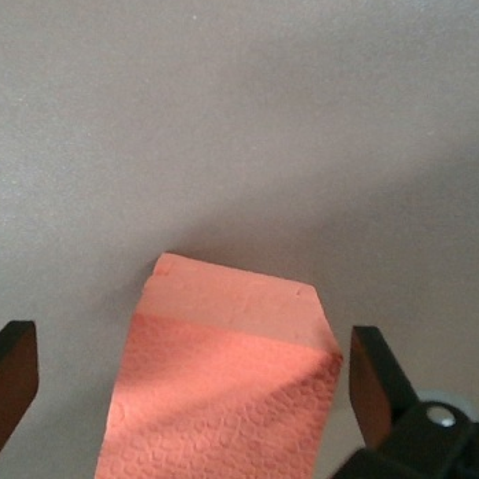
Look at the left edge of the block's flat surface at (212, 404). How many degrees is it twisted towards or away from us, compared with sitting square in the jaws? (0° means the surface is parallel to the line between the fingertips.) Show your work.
Normal (right, down, forward): (-0.02, 0.15, -0.99)
Line between the fingertips: (1.00, -0.02, 0.01)
Result: away from us by 2 degrees
